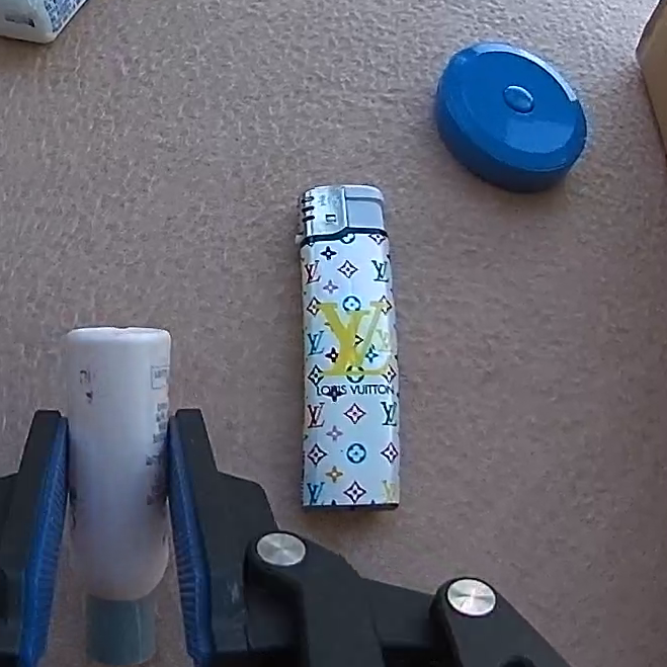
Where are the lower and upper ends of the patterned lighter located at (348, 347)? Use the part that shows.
(347, 508) and (338, 185)
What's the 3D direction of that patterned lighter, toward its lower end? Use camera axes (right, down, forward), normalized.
(0.03, 0.95, -0.32)
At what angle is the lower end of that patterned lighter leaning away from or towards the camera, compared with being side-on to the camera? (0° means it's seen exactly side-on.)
towards by 18 deg
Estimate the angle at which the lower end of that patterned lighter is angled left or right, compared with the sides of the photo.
right by 2 deg
